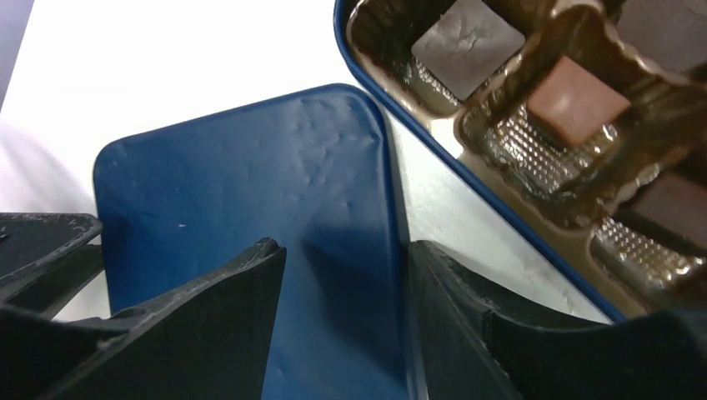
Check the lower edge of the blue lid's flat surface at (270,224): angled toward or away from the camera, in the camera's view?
Away.
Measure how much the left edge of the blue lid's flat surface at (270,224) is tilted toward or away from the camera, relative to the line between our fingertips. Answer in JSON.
{"direction": "away", "degrees": 23}
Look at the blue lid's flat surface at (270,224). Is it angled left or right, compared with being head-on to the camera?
Left.
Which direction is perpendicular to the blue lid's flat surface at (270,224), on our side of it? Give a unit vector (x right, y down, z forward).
x=-0.38, y=0.09, z=-0.92
